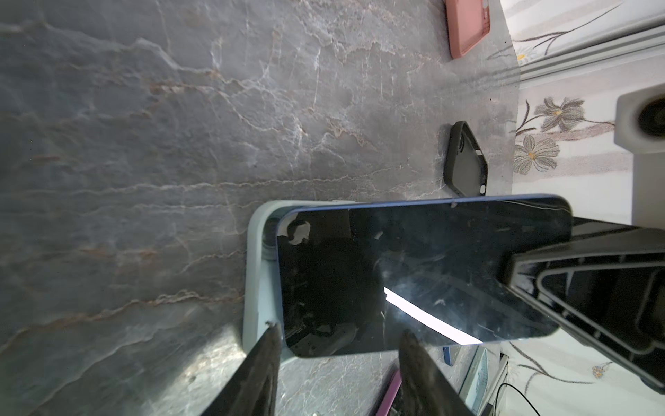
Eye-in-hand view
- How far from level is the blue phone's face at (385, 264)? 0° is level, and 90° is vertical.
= 36°
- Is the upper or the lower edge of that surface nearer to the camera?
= the upper edge
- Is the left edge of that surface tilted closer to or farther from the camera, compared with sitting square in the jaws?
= closer to the camera
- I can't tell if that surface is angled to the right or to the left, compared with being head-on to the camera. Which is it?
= to the right
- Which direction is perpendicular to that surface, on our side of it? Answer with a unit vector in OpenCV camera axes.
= [0.12, 0.10, -0.99]
